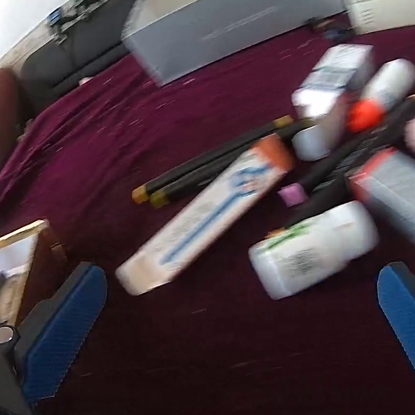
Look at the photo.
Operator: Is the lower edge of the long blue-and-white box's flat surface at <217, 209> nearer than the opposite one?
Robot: Yes.
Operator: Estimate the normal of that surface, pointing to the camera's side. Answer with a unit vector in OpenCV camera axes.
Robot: [-0.31, -0.38, -0.87]
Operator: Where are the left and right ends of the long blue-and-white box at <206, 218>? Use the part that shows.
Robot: <128, 293> and <284, 142>
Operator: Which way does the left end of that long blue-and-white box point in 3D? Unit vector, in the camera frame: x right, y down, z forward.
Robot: [-0.72, 0.69, -0.03]
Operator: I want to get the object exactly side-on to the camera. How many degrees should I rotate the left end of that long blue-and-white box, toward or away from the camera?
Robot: 0°.
